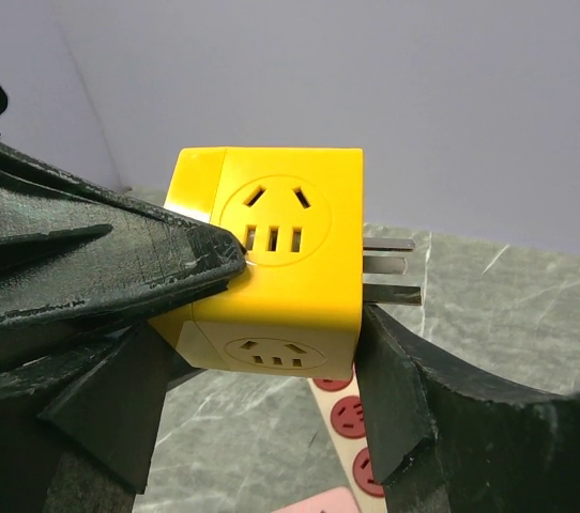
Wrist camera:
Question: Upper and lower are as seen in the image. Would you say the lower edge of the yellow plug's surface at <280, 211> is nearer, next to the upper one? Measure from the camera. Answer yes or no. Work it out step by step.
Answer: Normal (right, down, forward): [-0.03, -0.48, -0.87]
Result: Yes

